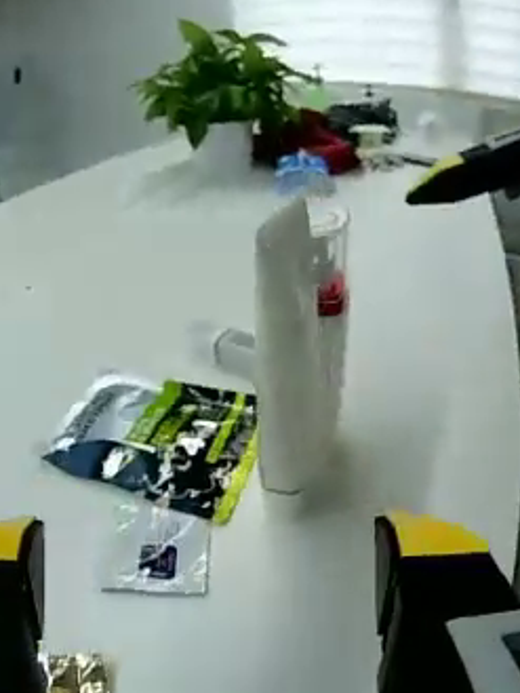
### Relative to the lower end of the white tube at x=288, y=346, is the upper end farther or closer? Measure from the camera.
closer

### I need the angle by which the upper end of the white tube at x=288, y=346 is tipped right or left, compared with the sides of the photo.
1 degree left

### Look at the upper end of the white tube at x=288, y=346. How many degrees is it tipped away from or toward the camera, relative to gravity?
1 degree away

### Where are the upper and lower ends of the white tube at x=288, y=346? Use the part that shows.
x=282, y=199 and x=288, y=493

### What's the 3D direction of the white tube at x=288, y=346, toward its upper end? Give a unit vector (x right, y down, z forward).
x=-0.05, y=-0.82, z=-0.57

